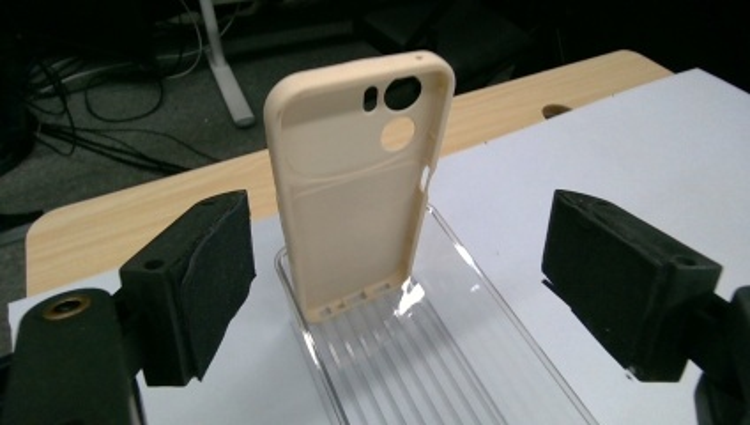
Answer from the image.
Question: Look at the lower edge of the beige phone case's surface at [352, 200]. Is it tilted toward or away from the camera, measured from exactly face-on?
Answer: Away

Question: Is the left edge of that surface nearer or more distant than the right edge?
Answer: Nearer

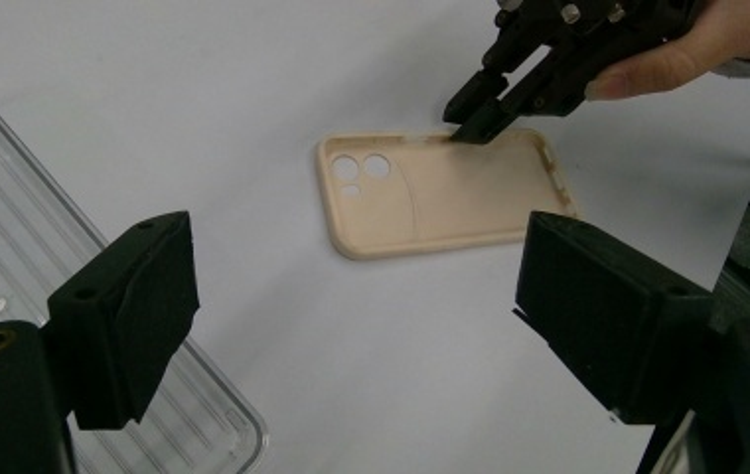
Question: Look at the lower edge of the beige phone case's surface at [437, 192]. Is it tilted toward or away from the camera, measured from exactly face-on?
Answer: Toward

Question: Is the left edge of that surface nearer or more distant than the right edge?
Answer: Nearer

